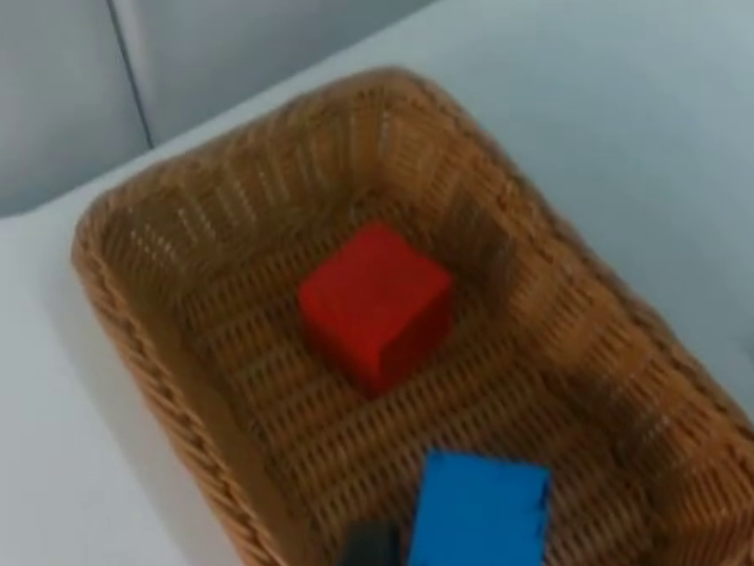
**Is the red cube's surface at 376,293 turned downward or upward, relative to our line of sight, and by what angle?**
up by 30 degrees

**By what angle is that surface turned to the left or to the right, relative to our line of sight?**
left by 2 degrees

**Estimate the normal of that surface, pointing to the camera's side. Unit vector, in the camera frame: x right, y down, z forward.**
[-0.03, -0.51, -0.86]

